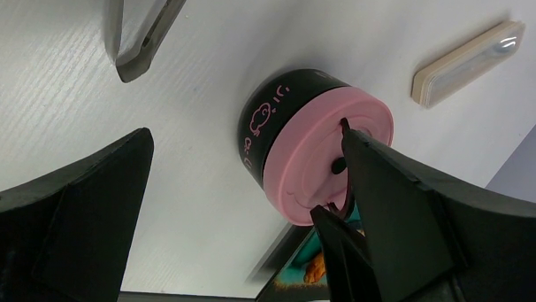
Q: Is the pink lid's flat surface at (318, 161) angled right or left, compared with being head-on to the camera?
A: right
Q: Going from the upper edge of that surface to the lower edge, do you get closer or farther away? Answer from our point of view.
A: farther away
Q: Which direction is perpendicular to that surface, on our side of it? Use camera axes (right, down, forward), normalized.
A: x=0.52, y=0.54, z=-0.66
